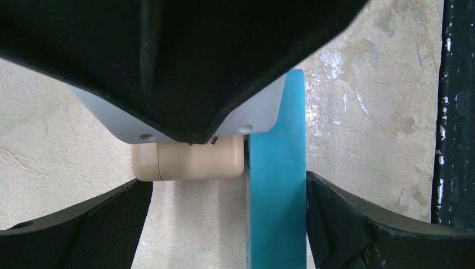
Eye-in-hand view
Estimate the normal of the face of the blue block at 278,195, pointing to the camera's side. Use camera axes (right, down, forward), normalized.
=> (0.02, 0.00, -1.00)
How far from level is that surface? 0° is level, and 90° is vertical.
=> 2°
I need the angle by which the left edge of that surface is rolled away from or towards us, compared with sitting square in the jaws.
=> 1° towards us
